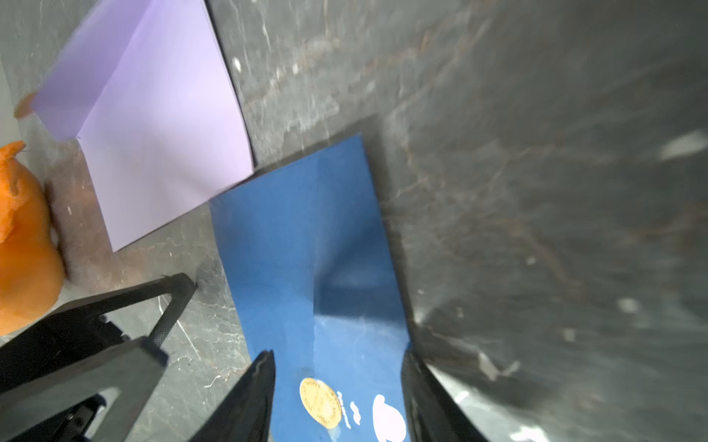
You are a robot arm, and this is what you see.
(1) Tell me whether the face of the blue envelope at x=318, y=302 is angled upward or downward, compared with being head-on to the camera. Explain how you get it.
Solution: Normal (right, down, forward): x=-0.47, y=0.19, z=-0.86
Result: down
